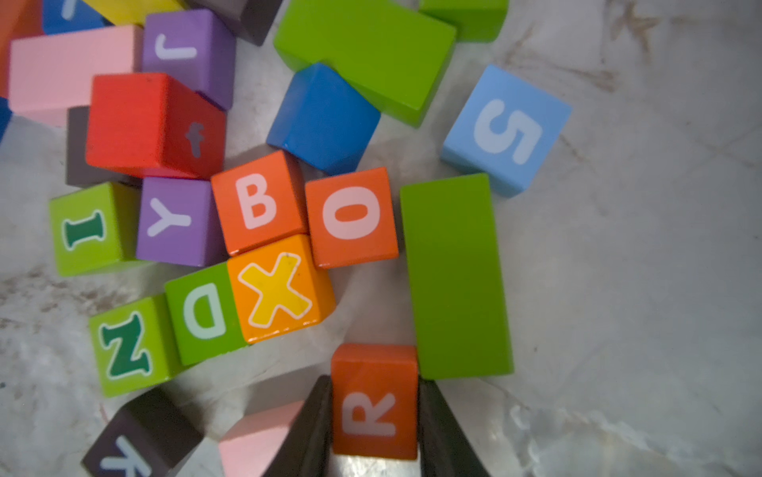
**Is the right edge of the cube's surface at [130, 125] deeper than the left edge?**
no

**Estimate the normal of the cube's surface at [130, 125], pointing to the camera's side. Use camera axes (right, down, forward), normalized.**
(-0.11, -0.01, -0.99)

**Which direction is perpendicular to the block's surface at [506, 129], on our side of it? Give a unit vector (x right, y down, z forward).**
(-0.10, -0.03, -0.99)

